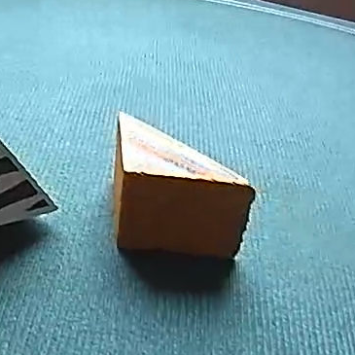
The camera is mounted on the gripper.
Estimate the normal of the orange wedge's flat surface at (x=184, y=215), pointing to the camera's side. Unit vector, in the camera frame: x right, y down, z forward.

x=0.07, y=0.51, z=-0.86

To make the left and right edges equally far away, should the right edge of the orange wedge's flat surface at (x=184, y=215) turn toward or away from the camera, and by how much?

Turn it toward the camera by 5°

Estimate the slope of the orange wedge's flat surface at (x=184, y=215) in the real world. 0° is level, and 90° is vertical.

89°

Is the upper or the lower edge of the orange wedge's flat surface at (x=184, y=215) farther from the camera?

Lower

